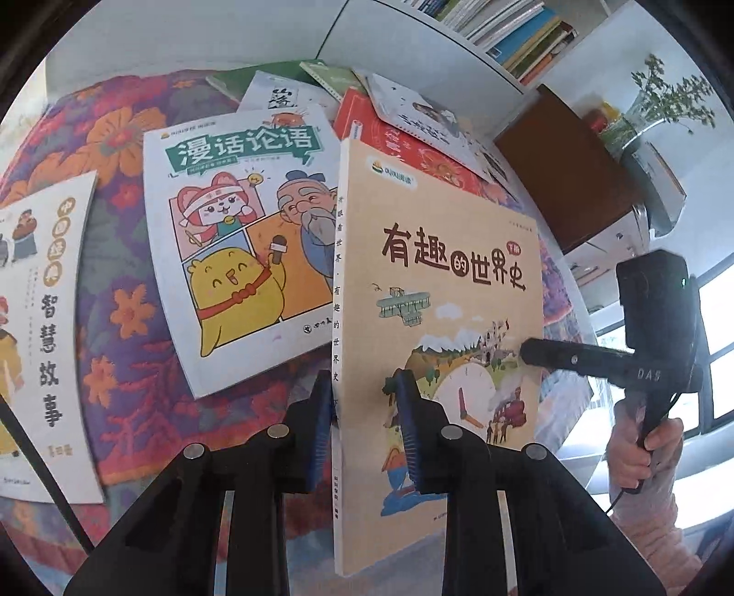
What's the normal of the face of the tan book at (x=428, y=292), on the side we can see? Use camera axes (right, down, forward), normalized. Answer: [0.46, -0.17, -0.87]
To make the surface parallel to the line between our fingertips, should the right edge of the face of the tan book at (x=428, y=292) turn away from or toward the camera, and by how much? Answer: Turn it toward the camera by 26 degrees.
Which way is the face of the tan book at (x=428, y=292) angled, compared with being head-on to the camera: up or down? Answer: Up.
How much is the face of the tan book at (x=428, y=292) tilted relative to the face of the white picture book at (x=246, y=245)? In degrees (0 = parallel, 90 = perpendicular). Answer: 11 degrees.
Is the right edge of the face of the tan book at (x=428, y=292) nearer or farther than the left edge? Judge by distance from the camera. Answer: Farther.
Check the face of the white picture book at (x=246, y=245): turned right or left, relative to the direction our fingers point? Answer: Right.
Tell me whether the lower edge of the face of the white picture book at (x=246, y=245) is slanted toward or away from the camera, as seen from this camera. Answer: Toward the camera.
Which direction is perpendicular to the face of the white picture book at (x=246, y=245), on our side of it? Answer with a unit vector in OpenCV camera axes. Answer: [0.42, -0.36, -0.83]
